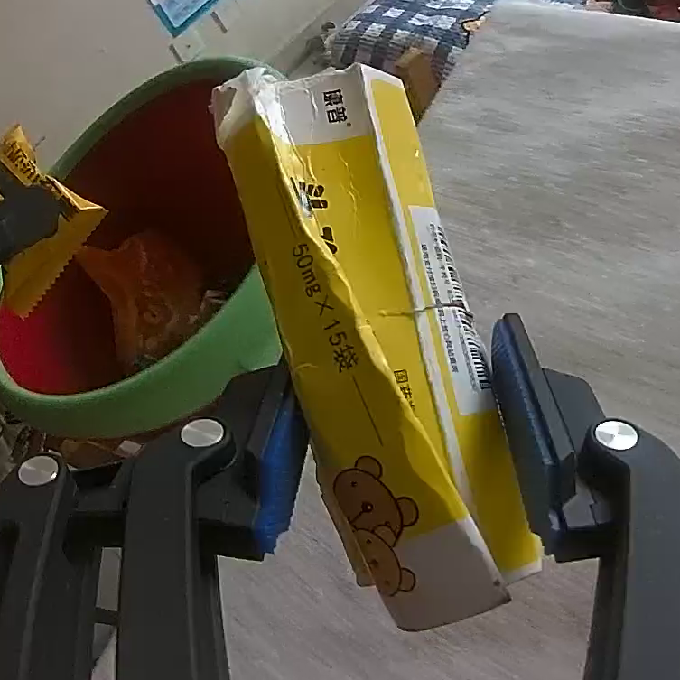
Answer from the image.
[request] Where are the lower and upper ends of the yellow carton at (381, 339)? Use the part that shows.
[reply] (471, 616) and (303, 54)
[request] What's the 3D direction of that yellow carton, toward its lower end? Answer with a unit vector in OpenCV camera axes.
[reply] (0.26, 0.96, -0.13)
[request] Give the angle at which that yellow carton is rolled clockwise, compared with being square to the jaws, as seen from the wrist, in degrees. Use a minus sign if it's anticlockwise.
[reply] -20
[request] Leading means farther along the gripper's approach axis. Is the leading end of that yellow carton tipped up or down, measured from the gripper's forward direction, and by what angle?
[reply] Up by 54 degrees.
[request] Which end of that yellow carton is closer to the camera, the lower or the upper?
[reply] The lower end.
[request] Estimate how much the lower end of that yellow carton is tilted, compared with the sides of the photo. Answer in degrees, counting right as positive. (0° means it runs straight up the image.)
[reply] 17
